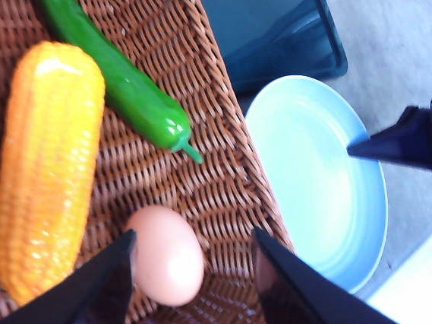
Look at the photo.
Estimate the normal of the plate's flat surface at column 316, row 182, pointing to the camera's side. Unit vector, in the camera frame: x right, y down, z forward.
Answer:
x=0.56, y=-0.21, z=-0.80
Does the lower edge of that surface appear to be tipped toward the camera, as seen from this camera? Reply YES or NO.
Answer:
YES
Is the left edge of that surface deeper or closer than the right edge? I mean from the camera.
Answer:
closer
